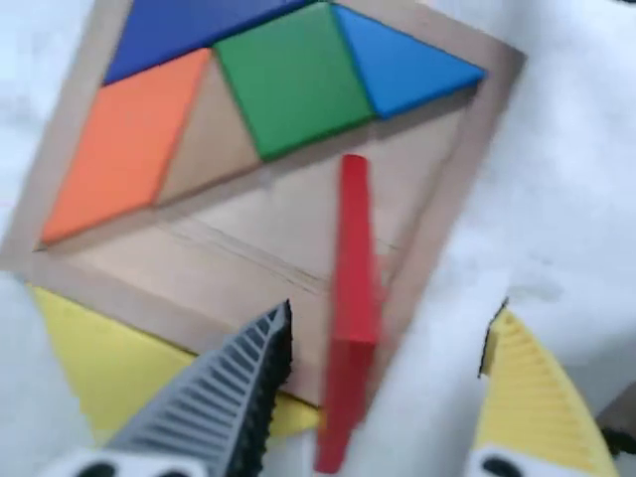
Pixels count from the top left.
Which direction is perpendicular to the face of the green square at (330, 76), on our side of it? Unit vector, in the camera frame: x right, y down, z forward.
(0.06, 0.04, -1.00)
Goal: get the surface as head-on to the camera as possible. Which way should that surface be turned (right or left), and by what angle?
Turn it left by 5°
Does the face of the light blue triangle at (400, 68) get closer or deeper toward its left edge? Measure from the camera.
Closer
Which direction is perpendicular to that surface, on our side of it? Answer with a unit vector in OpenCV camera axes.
(0.07, 0.00, -1.00)
